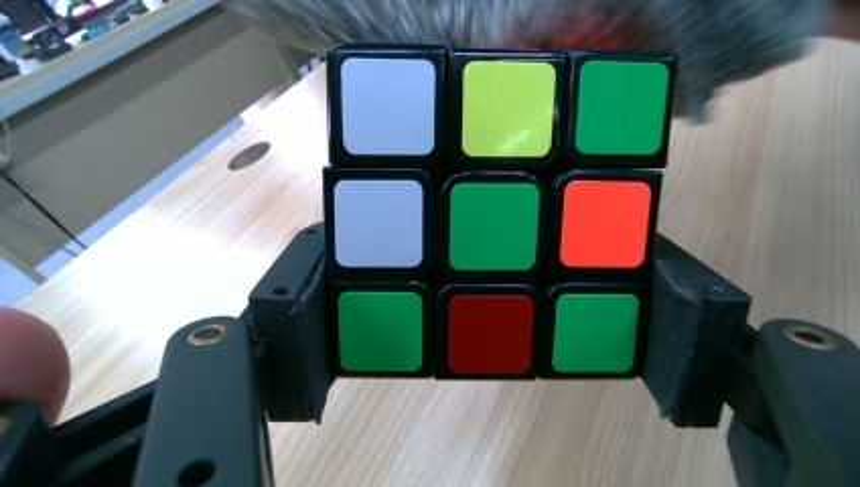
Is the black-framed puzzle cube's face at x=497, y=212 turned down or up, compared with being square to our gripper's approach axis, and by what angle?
up by 7°
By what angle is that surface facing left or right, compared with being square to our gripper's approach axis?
0°
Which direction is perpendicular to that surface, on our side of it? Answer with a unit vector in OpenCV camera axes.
(0.00, 0.18, -0.98)
